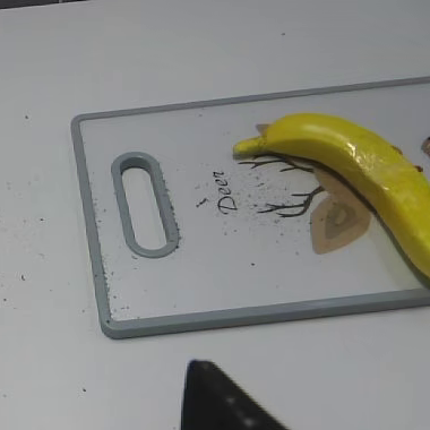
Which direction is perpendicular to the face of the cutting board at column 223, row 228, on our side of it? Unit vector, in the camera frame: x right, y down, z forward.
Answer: x=0.14, y=-0.66, z=-0.74
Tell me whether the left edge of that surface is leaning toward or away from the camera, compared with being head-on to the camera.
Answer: Toward
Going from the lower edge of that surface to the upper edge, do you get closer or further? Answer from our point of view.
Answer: Further
